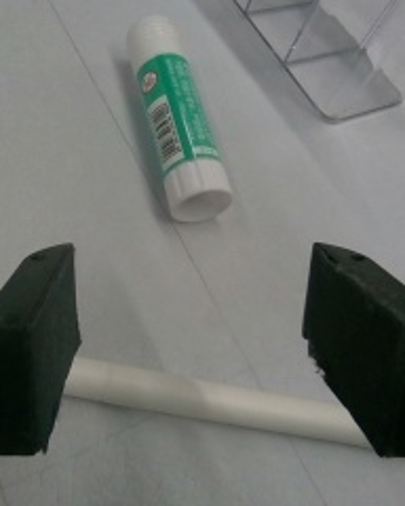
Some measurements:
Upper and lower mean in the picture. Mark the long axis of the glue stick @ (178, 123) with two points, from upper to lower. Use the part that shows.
(146, 19) and (207, 219)
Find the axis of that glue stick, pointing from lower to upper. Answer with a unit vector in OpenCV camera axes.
x=-0.26, y=-0.90, z=0.36
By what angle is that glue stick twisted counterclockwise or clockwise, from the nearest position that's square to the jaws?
Counterclockwise by 17°.
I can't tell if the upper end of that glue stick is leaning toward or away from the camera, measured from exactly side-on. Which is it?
Away from the camera.
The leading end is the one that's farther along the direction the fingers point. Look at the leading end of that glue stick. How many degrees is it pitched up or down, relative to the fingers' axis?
Up by 49°.
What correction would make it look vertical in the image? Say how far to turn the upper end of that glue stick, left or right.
Turn it right by 17°.
